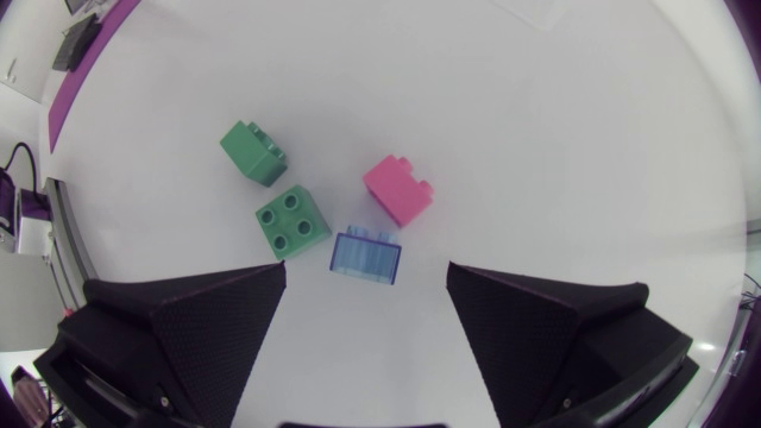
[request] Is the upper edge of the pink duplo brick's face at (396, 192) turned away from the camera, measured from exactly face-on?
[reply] yes
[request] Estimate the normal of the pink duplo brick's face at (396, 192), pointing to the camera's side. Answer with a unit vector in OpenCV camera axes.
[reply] x=-0.05, y=-0.10, z=-0.99
